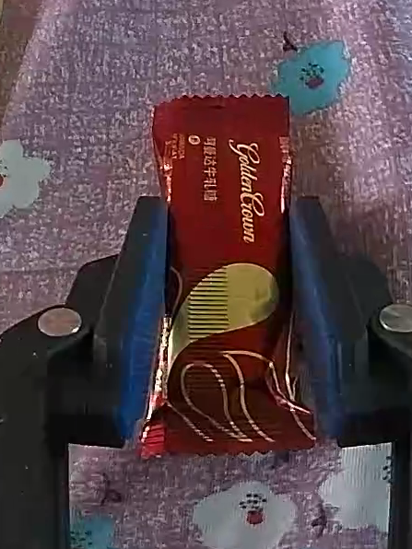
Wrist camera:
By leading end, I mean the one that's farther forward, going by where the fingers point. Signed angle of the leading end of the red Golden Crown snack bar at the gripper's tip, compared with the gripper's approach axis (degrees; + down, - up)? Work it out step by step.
Ends: upper <223, 94>; lower <228, 459>
Axis, lower to upper (right, down, forward): [0.00, -0.98, 0.19]
Fingers: [0.03, -0.59, 0.81]
Result: -43

